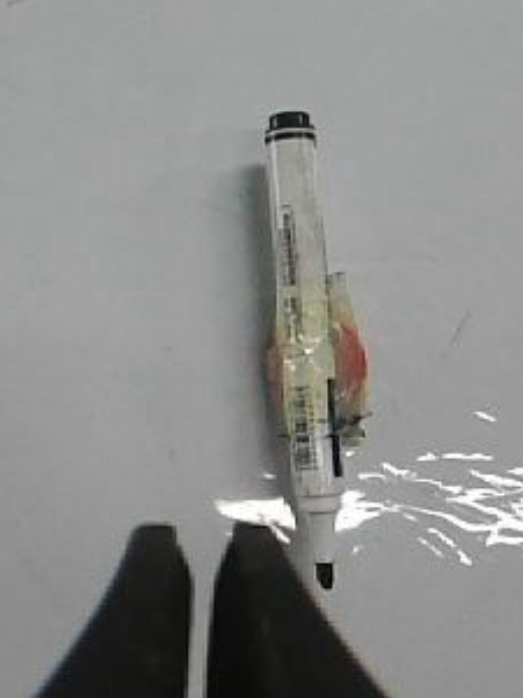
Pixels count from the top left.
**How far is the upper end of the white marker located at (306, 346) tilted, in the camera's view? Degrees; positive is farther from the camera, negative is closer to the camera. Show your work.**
Ends: upper (288, 112); lower (324, 587)
Axis, lower to upper (right, down, forward): (-0.07, -1.00, 0.07)
Result: 4

